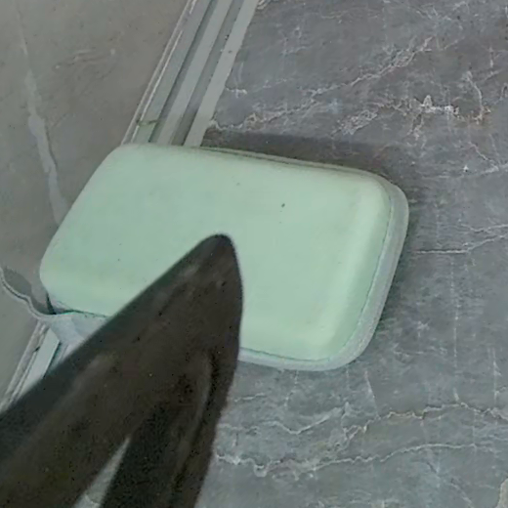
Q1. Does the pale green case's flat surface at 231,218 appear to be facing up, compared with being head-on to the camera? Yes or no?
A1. yes

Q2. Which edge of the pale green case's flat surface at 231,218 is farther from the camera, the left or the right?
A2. left

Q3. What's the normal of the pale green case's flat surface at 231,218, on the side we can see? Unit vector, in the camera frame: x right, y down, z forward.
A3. x=-0.52, y=-0.27, z=-0.81

